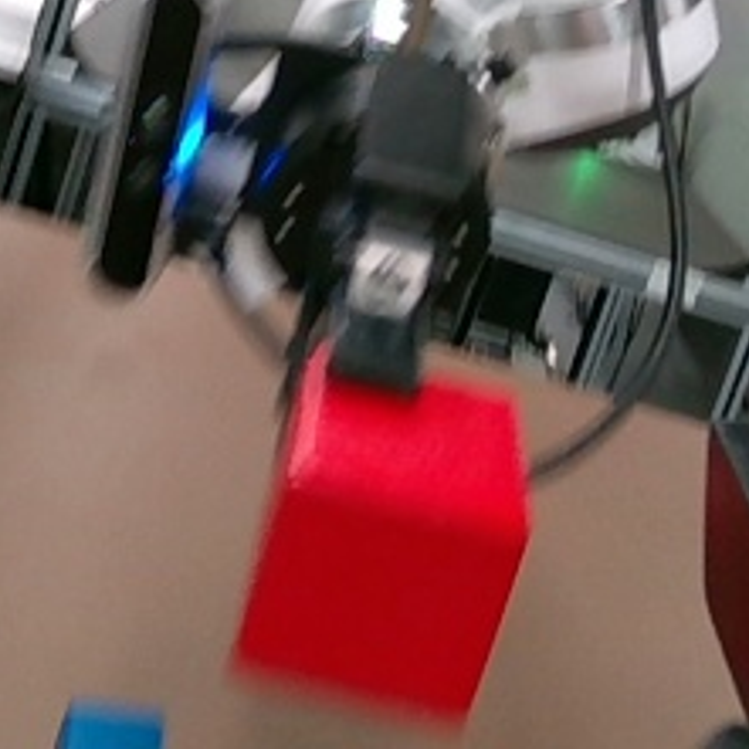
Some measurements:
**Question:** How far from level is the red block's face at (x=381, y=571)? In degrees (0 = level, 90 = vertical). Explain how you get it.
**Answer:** Normal (right, down, forward): (-0.01, 0.50, -0.87)
Up: (0.30, -0.87, -0.38)
Result: 84°.

